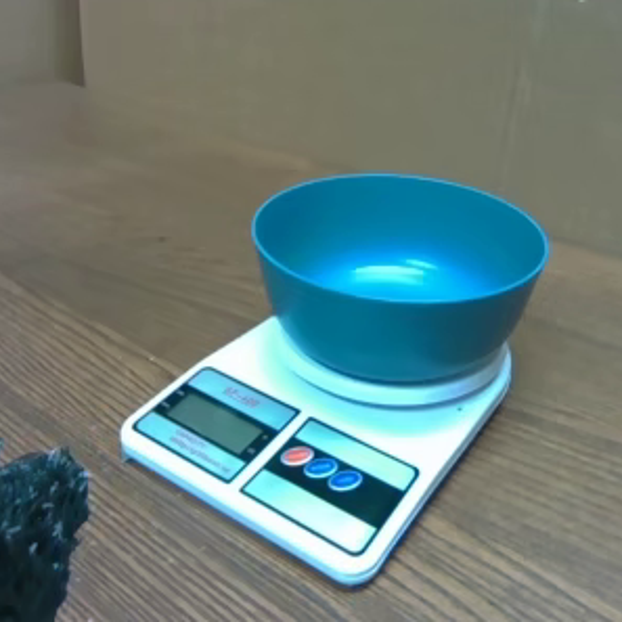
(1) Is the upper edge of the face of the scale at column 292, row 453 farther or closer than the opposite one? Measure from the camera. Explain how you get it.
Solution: Normal (right, down, forward): x=-0.04, y=-0.80, z=-0.60
Result: Farther.
